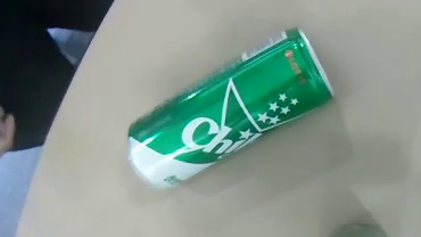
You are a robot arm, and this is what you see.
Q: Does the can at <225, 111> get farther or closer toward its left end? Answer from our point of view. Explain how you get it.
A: Ends: left <135, 169>; right <318, 59>
Axis, right to left (right, down, forward): x=-0.83, y=0.50, z=0.26
Result: Farther
